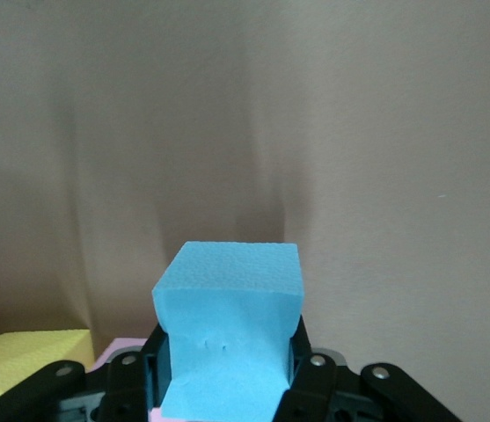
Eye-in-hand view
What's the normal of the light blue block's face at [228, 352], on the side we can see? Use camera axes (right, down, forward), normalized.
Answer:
(-0.06, 0.17, -0.98)
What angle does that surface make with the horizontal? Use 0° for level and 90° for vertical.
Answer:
1 deg
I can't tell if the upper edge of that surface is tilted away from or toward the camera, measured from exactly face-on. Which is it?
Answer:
Toward the camera
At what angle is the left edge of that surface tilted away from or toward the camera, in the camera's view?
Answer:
Away from the camera by 7 deg
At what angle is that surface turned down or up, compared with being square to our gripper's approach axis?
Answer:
Down by 5 deg
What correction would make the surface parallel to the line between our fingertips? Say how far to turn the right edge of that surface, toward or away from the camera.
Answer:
Turn it away from the camera by 2 deg
